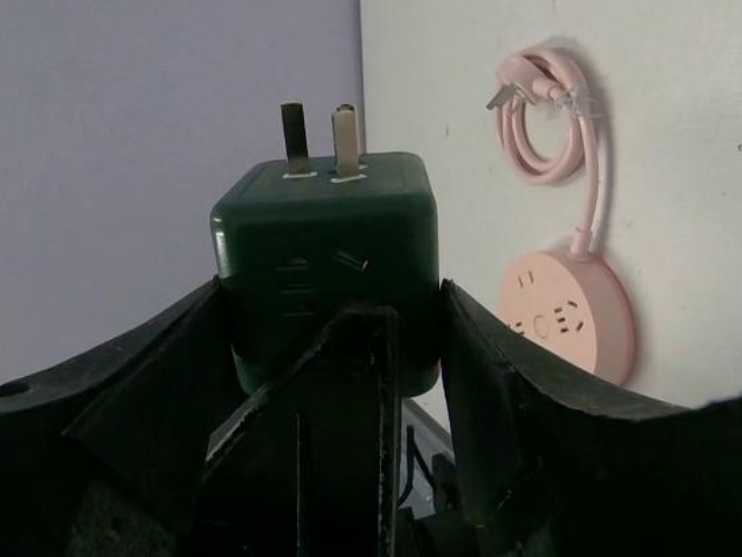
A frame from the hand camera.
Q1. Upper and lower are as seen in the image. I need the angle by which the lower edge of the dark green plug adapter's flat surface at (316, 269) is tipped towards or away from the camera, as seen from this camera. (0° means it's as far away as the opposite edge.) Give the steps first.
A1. Normal (right, down, forward): [0.02, 0.29, -0.96]
Result: 16 degrees away

